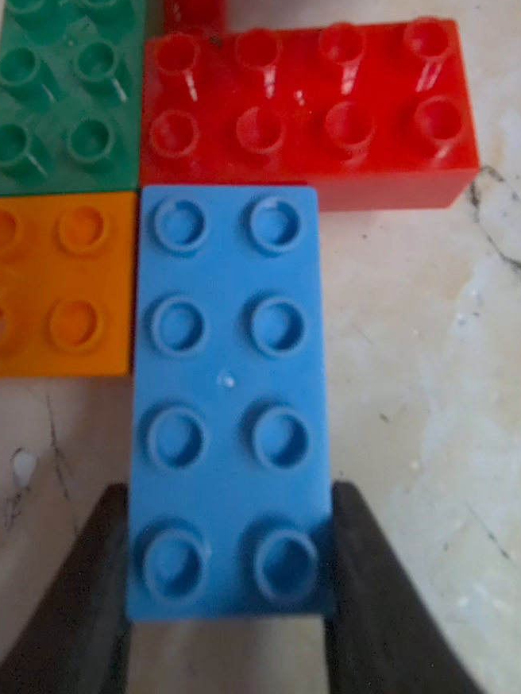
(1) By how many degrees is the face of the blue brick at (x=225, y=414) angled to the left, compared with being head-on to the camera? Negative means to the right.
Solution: -1
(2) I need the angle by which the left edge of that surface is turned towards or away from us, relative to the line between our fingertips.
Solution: 1° towards
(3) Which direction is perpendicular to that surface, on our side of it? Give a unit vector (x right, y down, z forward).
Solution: (0.07, -0.08, -0.99)
